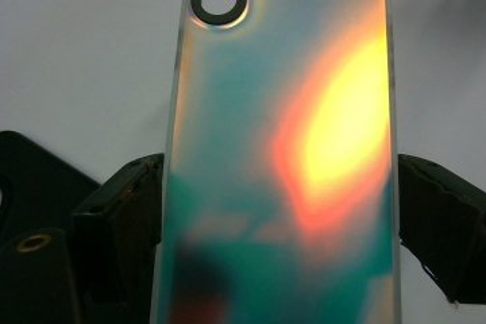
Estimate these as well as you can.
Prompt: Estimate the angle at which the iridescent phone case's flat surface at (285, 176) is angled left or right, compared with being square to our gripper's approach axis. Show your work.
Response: Normal (right, down, forward): (-0.07, -0.14, -0.99)
Fingers: (0.03, -0.30, 0.95)
Result: left by 2 degrees

